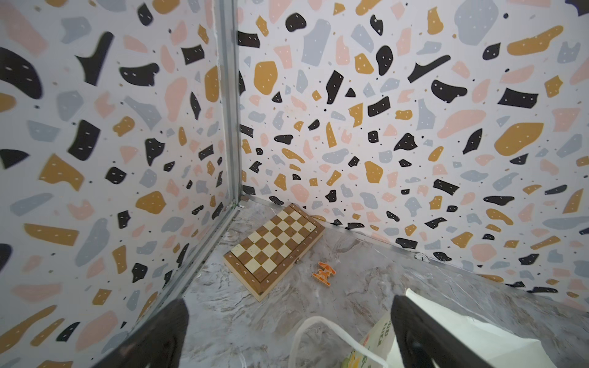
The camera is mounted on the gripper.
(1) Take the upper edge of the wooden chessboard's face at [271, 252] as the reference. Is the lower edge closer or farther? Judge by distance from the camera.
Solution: closer
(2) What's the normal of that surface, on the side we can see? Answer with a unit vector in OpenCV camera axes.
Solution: [0.15, -0.77, -0.62]
